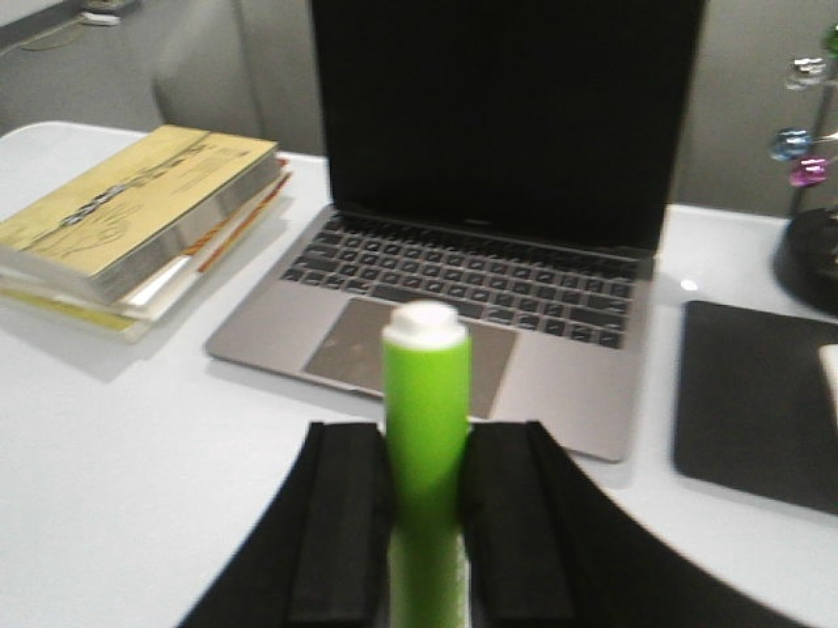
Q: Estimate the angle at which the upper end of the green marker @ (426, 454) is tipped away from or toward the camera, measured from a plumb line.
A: Away from the camera by 23°
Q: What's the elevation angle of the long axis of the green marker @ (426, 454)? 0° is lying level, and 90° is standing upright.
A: 67°
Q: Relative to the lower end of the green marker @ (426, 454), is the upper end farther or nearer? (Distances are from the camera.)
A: Nearer
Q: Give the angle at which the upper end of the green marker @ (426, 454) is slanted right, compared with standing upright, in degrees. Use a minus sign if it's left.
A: 6
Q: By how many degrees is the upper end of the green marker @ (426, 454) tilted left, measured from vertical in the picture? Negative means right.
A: 0
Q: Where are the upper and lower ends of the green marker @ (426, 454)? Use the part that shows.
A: (425, 301) and (427, 627)
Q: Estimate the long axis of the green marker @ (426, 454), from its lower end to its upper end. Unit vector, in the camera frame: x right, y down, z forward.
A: (-0.01, -0.94, -0.34)
